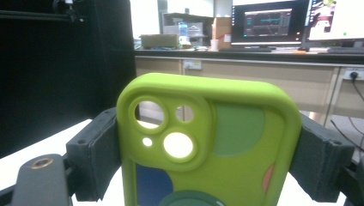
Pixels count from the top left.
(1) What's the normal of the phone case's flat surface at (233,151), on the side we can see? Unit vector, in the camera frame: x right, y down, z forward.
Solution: x=-0.09, y=0.29, z=-0.95
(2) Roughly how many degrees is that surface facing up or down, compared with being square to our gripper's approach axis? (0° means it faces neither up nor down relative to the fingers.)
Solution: up by 1°
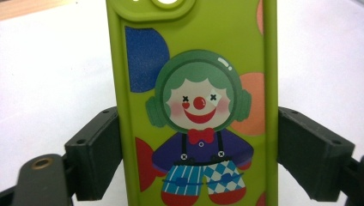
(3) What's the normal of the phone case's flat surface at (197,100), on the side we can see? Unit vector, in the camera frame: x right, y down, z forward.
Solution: x=0.02, y=0.13, z=-0.99
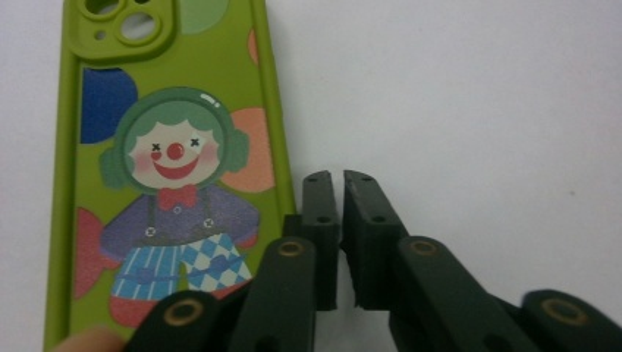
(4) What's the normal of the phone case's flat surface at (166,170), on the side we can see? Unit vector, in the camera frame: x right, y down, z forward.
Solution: x=0.02, y=-0.26, z=-0.97
